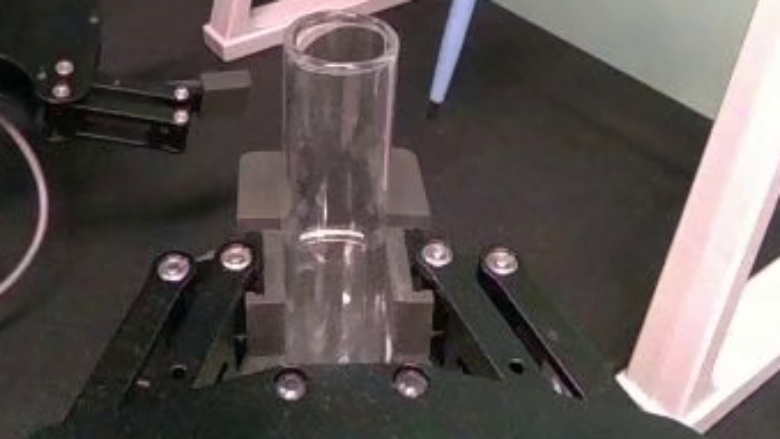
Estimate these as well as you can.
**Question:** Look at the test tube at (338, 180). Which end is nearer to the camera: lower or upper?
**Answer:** the upper end

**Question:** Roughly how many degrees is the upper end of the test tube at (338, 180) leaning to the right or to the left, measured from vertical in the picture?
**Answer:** to the right by 2°

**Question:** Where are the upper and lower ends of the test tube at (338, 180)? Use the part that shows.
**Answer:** (343, 12) and (333, 366)

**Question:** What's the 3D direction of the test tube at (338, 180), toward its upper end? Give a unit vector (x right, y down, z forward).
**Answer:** x=0.06, y=-0.88, z=-0.47

